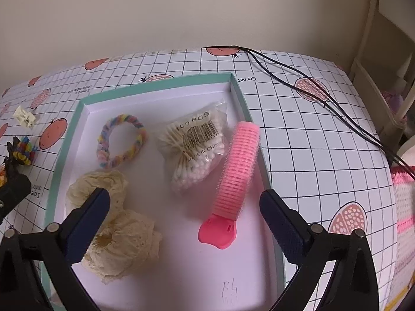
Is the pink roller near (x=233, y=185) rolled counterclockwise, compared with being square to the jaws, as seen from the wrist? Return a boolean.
False
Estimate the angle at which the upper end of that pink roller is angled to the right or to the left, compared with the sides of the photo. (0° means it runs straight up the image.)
17 deg right.
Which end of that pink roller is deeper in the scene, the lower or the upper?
Upper.
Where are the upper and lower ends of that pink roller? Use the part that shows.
(x=249, y=122) and (x=212, y=246)
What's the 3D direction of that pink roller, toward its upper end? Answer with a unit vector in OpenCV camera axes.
(0.30, -0.92, 0.26)
